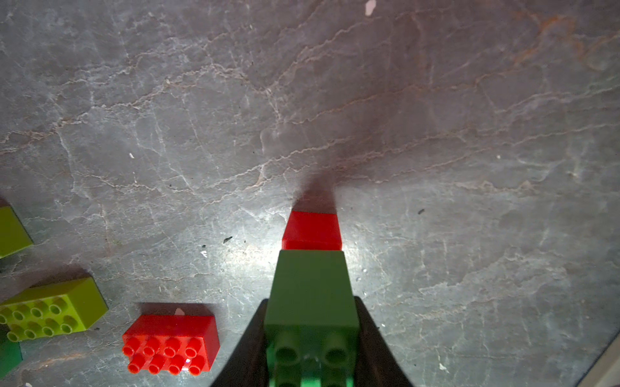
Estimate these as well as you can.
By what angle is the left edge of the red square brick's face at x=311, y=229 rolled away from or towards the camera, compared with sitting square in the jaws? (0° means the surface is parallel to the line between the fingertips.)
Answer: 2° towards
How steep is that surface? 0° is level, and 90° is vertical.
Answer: 87°
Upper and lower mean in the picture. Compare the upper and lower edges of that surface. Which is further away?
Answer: upper
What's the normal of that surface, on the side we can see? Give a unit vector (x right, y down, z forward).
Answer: [0.05, -0.94, -0.34]
